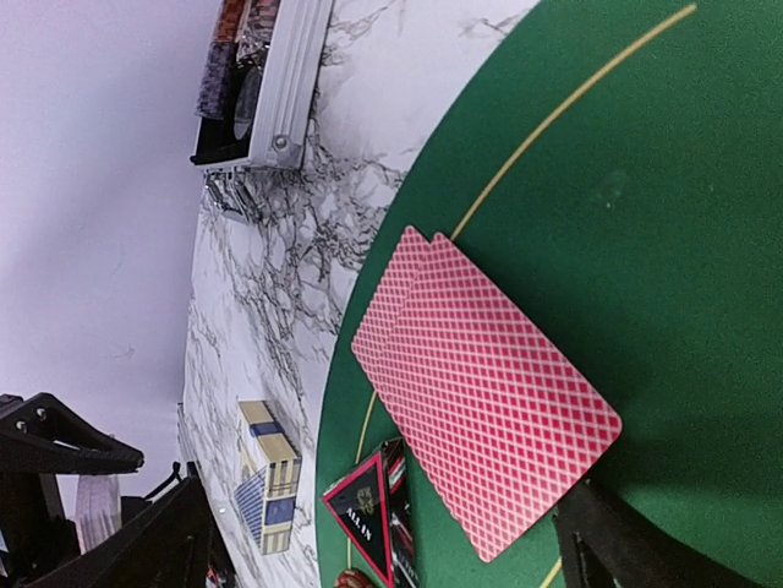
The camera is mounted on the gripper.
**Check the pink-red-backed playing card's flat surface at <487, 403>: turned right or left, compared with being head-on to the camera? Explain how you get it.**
Normal (right, down, forward): (-0.84, -0.08, -0.53)
Result: Left

